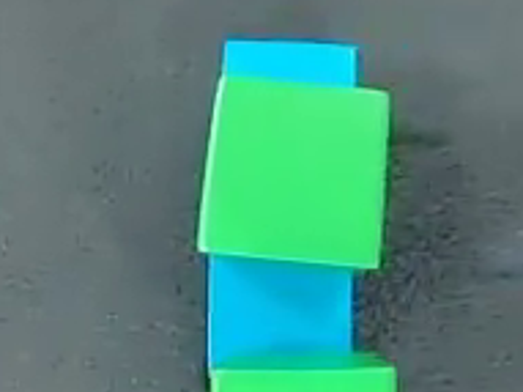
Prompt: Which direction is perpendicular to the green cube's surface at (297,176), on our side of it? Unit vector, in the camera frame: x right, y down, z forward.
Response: x=-0.04, y=-0.14, z=-0.99

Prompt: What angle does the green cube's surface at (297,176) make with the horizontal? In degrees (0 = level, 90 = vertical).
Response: 2 deg

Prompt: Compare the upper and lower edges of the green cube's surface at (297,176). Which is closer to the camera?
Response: the lower edge

